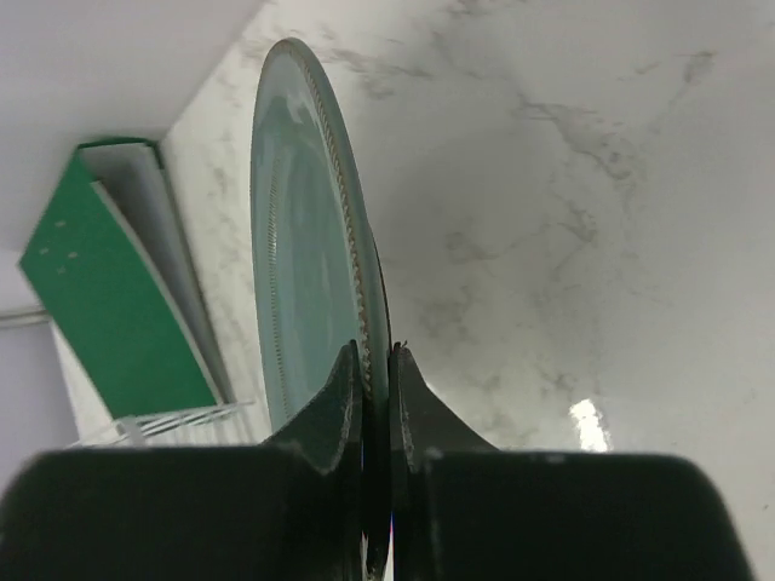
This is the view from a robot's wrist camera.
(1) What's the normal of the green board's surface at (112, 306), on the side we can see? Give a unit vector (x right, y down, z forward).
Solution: [-0.54, 0.39, -0.75]
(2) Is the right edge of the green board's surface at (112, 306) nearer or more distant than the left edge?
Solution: Nearer.
